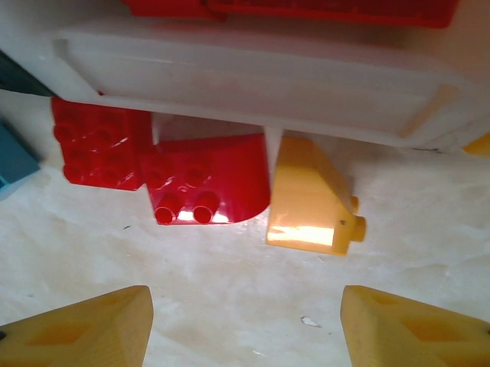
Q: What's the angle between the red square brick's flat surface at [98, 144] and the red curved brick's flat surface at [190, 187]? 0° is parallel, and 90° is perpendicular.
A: 4°.
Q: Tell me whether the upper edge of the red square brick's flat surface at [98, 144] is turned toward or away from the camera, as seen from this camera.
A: Toward the camera.
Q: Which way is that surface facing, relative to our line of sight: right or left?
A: Left.
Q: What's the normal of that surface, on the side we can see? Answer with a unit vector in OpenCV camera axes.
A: [-0.17, 0.38, -0.91]
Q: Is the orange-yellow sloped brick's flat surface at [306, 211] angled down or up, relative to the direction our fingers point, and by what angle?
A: 0°.
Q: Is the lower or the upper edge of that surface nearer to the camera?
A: The upper edge.
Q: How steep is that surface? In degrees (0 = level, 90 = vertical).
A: 0°.
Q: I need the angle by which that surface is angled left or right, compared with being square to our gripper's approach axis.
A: Left by 10°.
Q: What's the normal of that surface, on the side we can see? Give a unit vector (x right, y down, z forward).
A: [-0.17, 0.42, -0.89]
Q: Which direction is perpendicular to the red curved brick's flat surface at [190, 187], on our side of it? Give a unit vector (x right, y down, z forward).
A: [-0.13, 0.34, -0.93]
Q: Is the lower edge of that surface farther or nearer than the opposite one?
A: Farther.
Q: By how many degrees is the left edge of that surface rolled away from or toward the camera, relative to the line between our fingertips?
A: Away from the camera by 8°.
